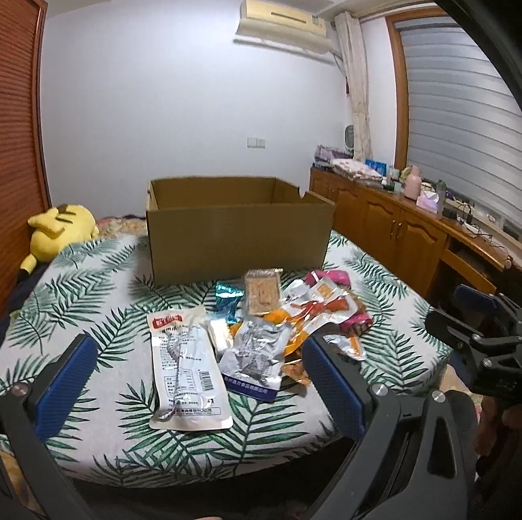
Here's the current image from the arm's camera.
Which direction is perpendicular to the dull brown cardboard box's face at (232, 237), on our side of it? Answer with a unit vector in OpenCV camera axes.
(0.38, 0.51, -0.77)
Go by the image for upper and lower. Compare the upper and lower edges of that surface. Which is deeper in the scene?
the lower edge
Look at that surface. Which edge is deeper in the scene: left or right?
the right edge
